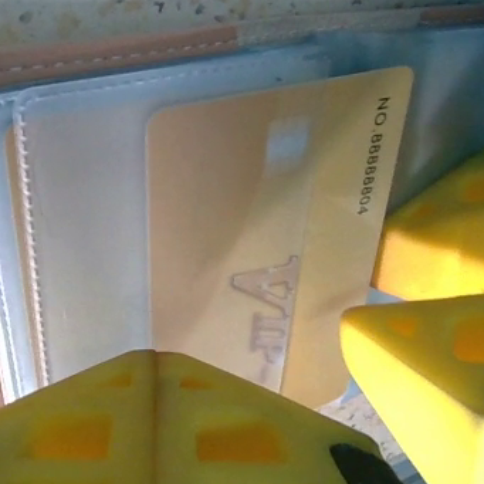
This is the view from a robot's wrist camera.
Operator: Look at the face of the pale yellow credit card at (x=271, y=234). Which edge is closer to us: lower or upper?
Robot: upper
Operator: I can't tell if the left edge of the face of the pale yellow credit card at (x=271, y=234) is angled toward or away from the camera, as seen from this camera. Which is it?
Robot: toward
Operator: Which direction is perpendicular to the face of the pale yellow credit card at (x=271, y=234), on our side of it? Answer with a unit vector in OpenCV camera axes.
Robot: x=0.51, y=0.48, z=-0.71
